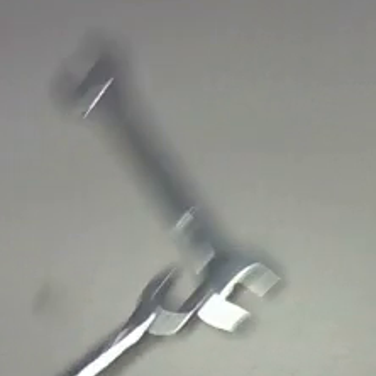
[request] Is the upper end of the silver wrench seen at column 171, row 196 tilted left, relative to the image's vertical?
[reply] Yep
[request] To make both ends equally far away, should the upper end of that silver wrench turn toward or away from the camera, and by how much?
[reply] Turn it 34 degrees toward the camera
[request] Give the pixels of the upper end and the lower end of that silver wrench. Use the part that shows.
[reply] column 78, row 54 and column 251, row 317
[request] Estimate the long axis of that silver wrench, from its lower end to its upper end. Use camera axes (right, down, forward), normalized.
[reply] x=-0.45, y=-0.71, z=0.54
